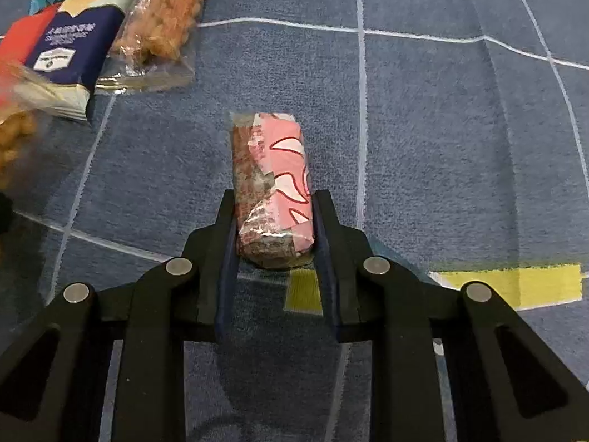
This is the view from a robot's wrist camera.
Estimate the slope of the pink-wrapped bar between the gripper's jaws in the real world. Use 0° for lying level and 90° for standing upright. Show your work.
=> Ends: upper x=264, y=110; lower x=280, y=270
Axis, lower to upper (right, down, forward): (-0.12, -0.96, 0.24)
Up: (-0.03, -0.22, -0.97)
Result: 1 deg
